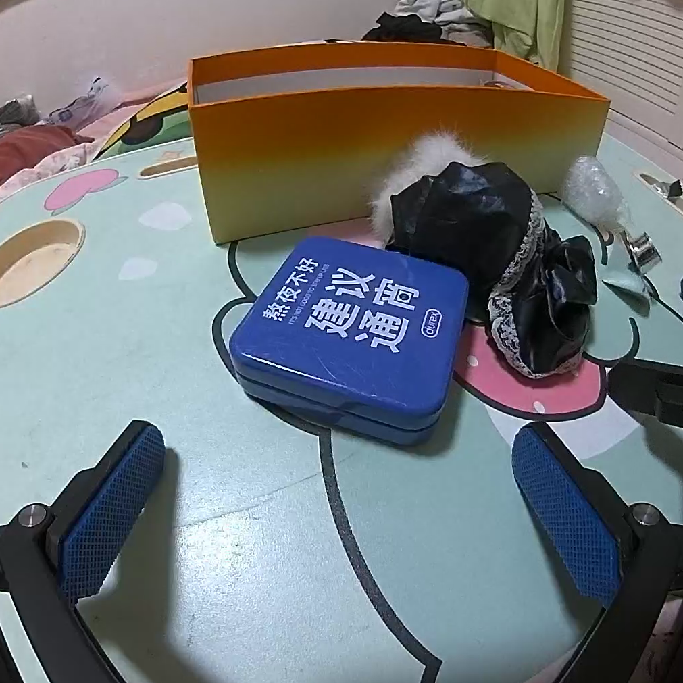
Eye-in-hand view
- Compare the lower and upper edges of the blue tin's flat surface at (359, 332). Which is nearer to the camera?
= Lower
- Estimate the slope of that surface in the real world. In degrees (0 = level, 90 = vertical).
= 3 degrees
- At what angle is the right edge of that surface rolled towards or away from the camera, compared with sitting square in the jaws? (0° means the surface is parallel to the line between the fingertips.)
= Towards by 1 degree
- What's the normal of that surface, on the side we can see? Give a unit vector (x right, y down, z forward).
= x=0.01, y=-0.63, z=-0.78
